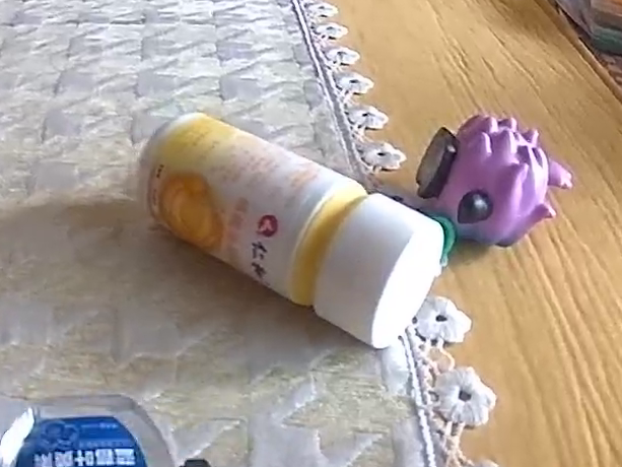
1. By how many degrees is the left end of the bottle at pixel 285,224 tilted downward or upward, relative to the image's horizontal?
28° upward
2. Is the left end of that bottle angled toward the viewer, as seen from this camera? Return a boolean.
false
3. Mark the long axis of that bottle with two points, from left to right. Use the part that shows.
143,150 and 425,301
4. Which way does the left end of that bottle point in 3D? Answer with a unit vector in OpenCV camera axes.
(-0.81, -0.42, 0.41)
